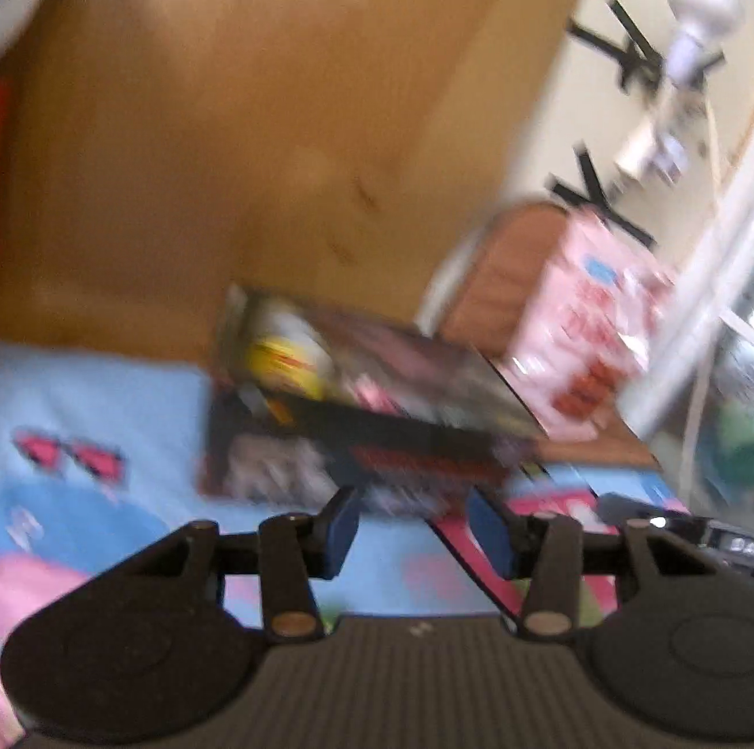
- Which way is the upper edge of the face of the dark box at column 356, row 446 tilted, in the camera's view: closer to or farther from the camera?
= closer
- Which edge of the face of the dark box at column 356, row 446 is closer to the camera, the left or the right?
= left
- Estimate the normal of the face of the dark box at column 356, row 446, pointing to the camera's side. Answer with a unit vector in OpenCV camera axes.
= x=0.21, y=0.50, z=-0.84
